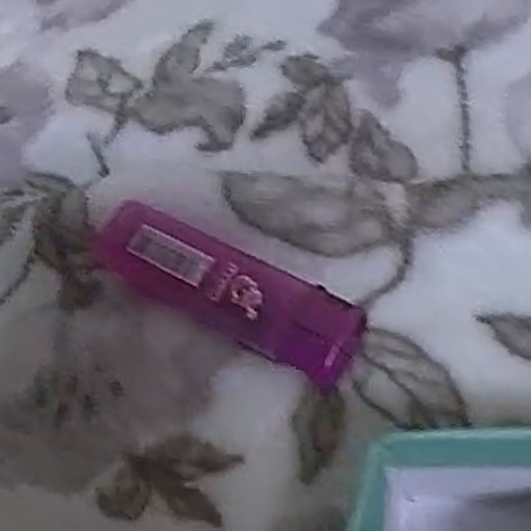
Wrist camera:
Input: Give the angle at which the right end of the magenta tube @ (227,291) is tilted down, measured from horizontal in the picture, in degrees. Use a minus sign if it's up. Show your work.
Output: Ends: right (354,358); left (101,225)
Result: 28
